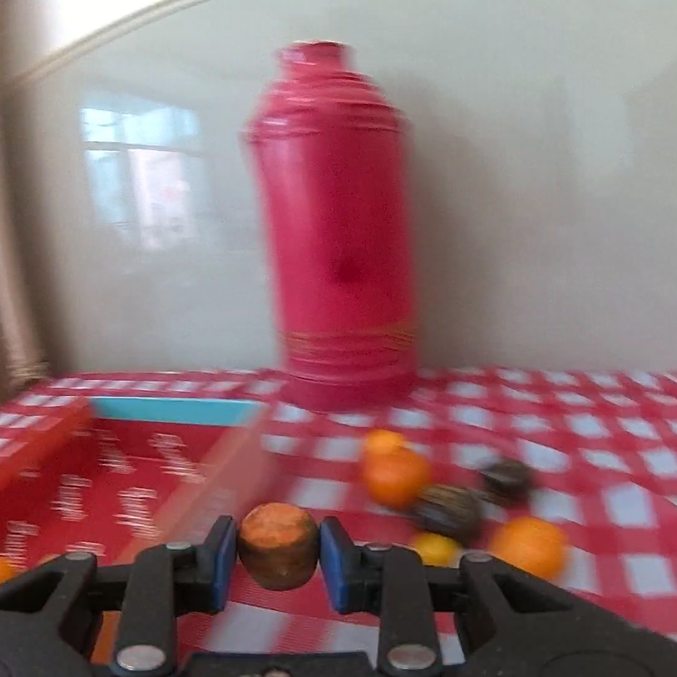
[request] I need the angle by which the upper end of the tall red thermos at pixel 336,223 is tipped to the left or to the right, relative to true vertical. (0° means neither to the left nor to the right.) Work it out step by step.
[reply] Ends: upper 310,41; lower 352,410
Axis, lower to upper (right, down, forward): (-0.08, -0.96, -0.27)
Up: (-0.07, -0.96, -0.27)
Result: 0 degrees
